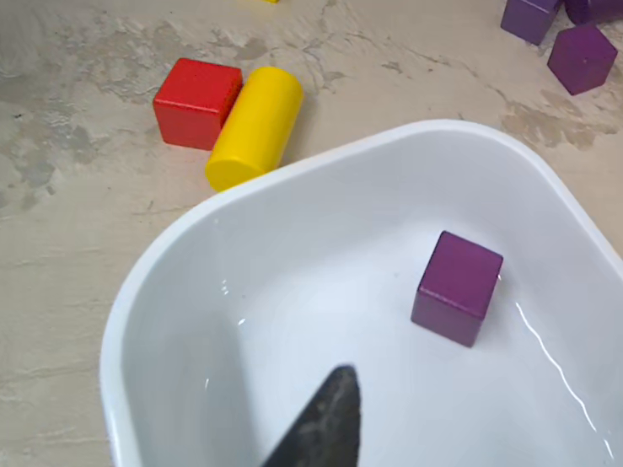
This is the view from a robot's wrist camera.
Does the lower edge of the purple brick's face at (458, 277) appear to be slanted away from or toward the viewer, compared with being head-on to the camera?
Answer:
Toward
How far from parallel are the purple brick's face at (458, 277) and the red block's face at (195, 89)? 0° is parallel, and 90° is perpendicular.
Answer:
1°
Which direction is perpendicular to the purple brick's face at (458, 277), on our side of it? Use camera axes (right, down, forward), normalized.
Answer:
(-0.04, -0.50, -0.87)
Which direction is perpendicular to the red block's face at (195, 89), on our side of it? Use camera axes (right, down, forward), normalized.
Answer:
(-0.03, -0.50, -0.86)
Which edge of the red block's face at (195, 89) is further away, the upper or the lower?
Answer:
Upper
